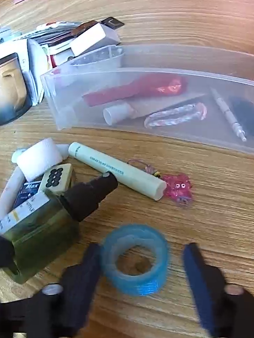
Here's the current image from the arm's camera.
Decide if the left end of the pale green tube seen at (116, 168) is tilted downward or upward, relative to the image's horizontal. Upward
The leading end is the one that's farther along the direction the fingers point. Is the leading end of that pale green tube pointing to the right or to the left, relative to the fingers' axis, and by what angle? To the left by 53°
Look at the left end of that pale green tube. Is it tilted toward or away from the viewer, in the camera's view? Away from the viewer
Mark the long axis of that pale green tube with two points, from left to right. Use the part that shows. (69, 146) and (164, 192)
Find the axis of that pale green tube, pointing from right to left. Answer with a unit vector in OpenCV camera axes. x=-0.74, y=-0.35, z=0.58
